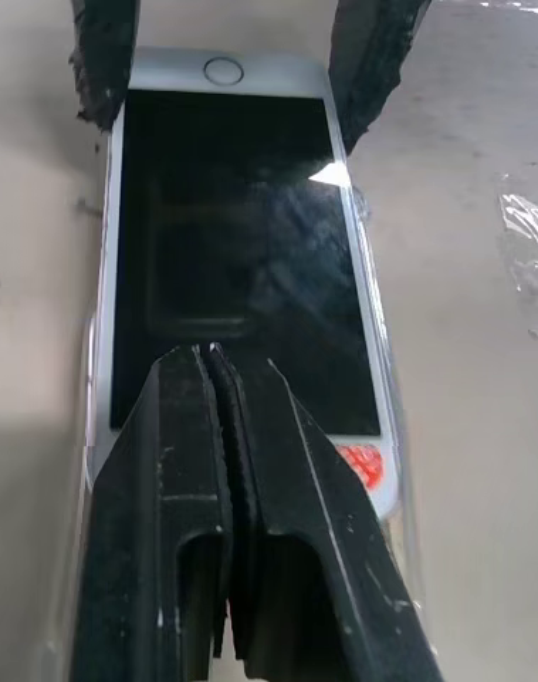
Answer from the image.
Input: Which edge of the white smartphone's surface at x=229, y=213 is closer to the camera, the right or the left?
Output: the left edge
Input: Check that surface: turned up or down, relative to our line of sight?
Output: up
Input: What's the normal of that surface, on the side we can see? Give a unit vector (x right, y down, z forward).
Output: x=0.20, y=-0.43, z=-0.88
